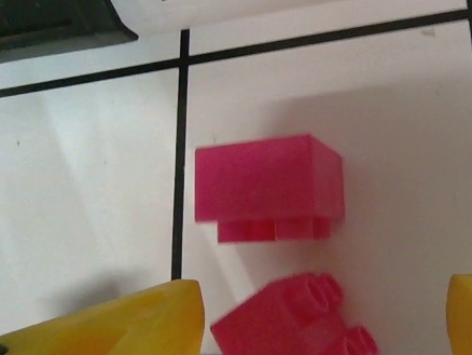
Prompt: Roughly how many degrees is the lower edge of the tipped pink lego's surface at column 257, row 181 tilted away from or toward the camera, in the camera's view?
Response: 7° toward the camera.

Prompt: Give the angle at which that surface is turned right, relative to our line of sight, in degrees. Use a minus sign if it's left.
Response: -25

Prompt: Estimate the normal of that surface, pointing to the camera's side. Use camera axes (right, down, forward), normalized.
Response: (-0.46, -0.12, -0.88)

